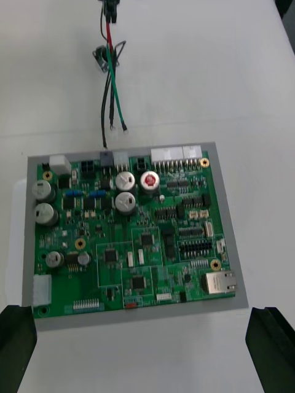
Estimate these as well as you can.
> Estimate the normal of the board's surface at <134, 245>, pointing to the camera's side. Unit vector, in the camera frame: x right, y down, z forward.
(0.03, -0.27, -0.96)
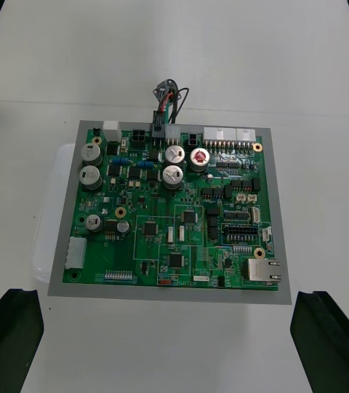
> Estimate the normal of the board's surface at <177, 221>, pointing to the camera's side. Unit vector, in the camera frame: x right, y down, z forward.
(0.02, -0.27, -0.96)
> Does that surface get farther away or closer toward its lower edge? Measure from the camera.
closer
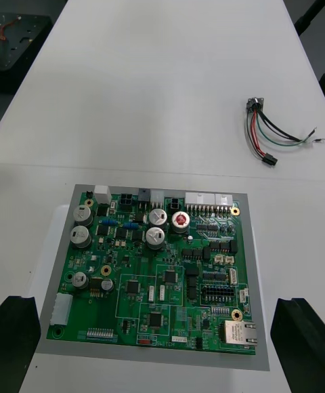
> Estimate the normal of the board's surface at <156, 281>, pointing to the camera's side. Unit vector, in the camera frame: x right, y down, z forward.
(0.00, -0.46, -0.89)
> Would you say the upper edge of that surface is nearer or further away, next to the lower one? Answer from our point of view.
further away
